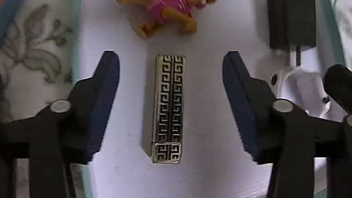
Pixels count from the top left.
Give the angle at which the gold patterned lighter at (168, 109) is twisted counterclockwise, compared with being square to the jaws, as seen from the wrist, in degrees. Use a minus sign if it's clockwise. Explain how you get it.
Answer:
Ends: upper (168, 55); lower (167, 163)
Axis, lower to upper (right, down, forward): x=0.01, y=-1.00, z=0.01
Fingers: x=-0.03, y=-0.63, z=0.77
Result: -1
